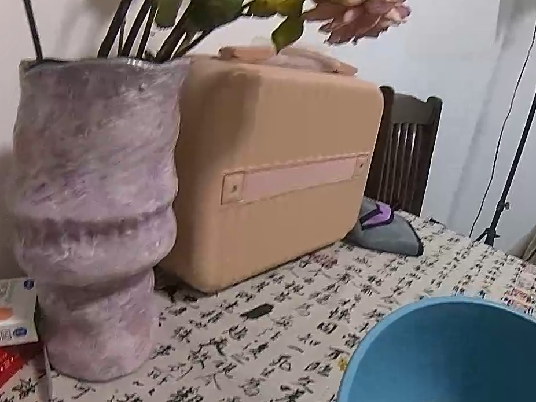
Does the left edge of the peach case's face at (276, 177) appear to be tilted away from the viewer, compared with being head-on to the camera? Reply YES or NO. NO
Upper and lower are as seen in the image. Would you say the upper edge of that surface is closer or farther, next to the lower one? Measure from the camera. closer
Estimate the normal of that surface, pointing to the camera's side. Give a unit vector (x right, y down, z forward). [0.73, 0.32, -0.61]
